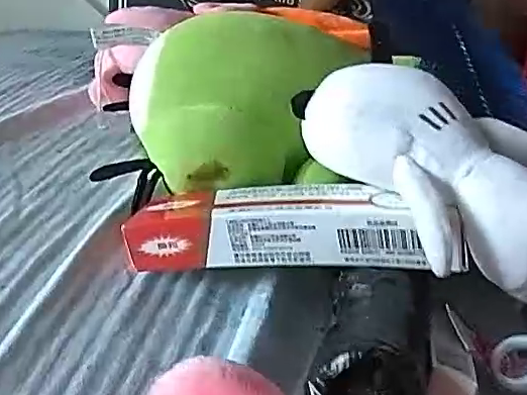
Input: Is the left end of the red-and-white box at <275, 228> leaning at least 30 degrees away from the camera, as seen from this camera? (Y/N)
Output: N
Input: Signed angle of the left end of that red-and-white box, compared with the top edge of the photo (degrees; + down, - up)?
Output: 2
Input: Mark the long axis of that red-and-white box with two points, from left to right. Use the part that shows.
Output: <123, 241> and <426, 229>
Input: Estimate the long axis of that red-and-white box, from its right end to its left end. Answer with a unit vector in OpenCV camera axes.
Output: [-0.97, 0.10, 0.24]
